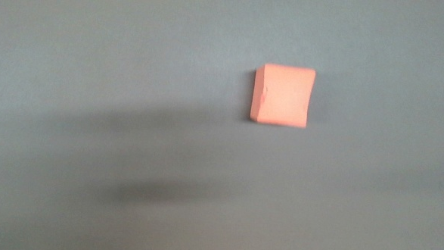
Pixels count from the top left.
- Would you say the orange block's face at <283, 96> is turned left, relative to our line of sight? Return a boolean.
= False
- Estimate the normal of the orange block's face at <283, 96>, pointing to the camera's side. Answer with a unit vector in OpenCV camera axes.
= [0.08, 0.11, -0.99]
